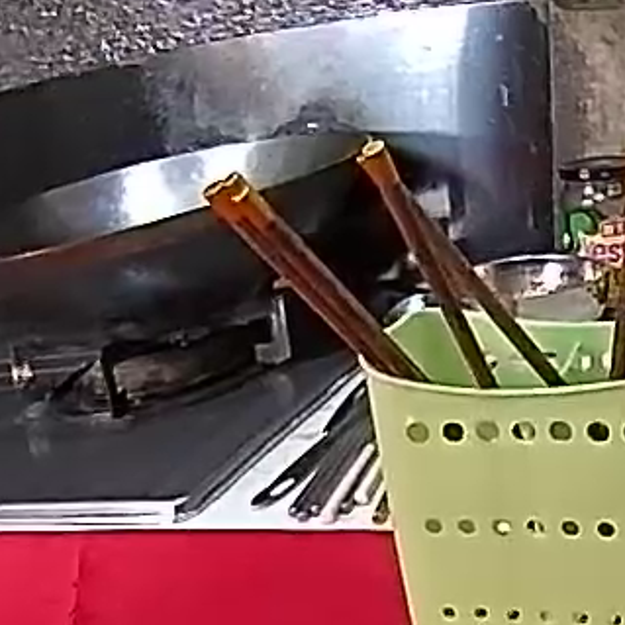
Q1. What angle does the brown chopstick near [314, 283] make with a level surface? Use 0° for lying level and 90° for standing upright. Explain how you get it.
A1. Ends: upper [215, 179]; lower [414, 387]
Axis, lower to upper (right, down, forward): [-0.59, -0.59, -0.54]
Up: [-0.16, -0.95, -0.25]
Result: 53°

